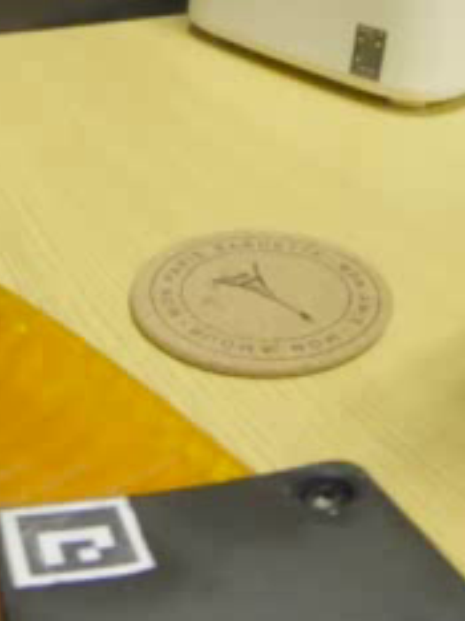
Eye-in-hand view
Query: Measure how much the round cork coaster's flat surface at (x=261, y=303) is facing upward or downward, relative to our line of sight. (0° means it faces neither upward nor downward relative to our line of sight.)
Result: upward by 52 deg
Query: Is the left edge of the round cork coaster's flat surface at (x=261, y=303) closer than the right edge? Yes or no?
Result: yes
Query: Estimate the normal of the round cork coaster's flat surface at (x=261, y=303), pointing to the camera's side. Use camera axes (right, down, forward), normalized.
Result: (0.14, -0.77, -0.62)
